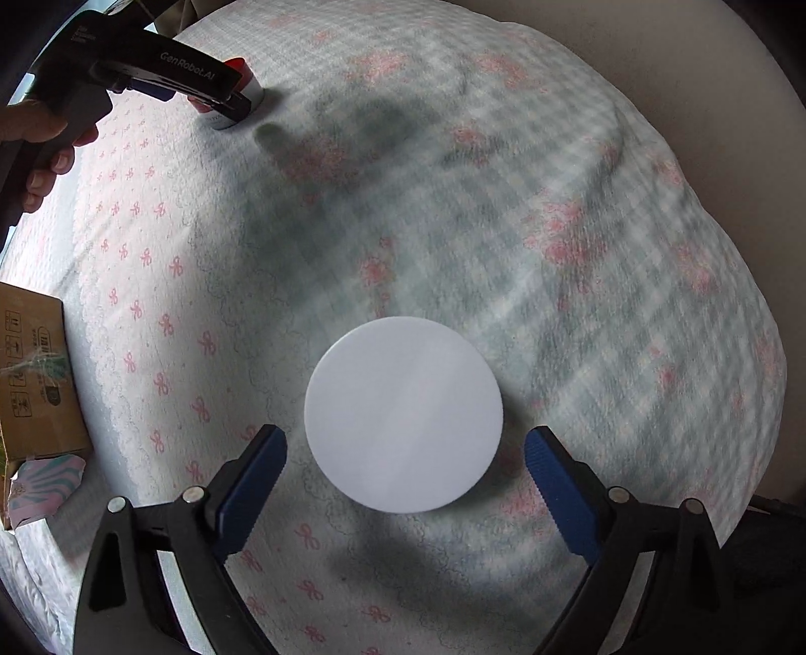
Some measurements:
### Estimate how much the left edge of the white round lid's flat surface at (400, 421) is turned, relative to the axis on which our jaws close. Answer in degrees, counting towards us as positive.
-6

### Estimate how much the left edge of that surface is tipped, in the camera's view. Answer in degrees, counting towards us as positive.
-7

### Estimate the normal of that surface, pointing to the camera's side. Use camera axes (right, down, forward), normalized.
[-0.11, -0.18, -0.98]

